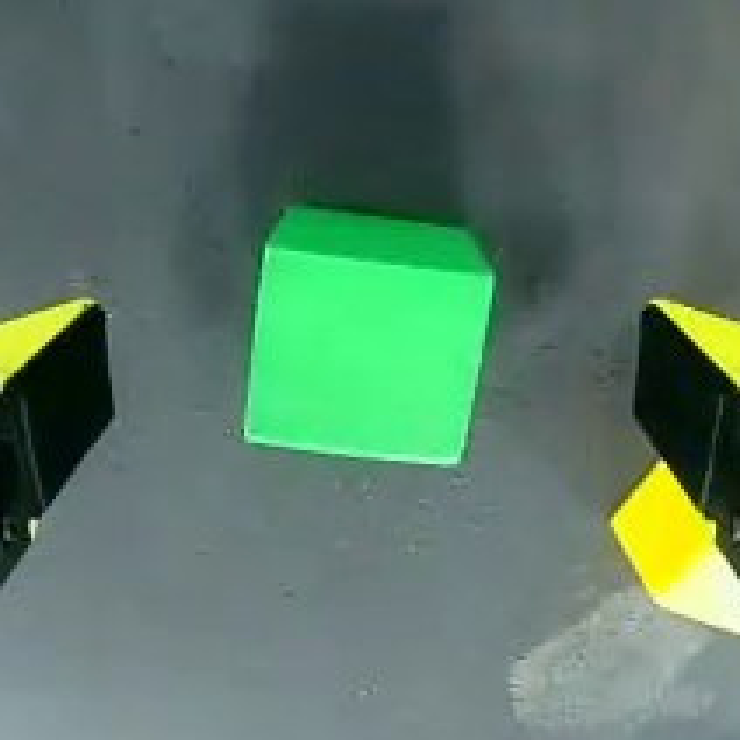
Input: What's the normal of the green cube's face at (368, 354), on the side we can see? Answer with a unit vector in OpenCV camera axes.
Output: x=-0.03, y=0.40, z=-0.92
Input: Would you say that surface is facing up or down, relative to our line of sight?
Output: down
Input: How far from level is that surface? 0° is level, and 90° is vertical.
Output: 3 degrees
